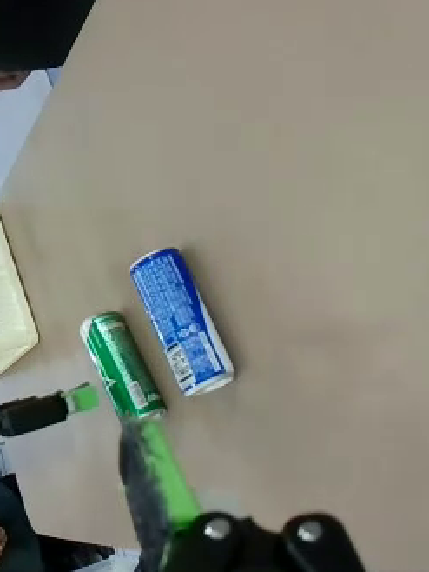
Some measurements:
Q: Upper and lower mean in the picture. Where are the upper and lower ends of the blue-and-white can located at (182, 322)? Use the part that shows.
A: (150, 253) and (212, 391)
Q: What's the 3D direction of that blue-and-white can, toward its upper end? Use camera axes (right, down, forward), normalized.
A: [-0.43, -0.86, 0.27]
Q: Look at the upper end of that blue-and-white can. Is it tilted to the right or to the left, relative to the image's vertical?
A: to the left
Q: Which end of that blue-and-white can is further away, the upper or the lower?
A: the upper end
